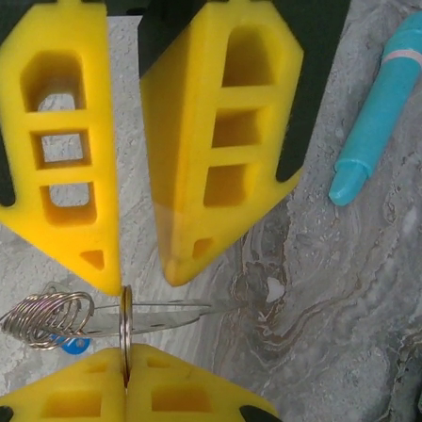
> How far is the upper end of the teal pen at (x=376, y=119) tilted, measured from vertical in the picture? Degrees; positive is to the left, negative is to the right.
-22
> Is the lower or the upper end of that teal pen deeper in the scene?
upper
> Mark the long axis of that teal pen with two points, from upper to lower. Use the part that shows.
(x=419, y=12) and (x=342, y=206)
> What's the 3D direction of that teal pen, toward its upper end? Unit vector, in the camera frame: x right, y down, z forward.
(0.40, -0.84, 0.38)
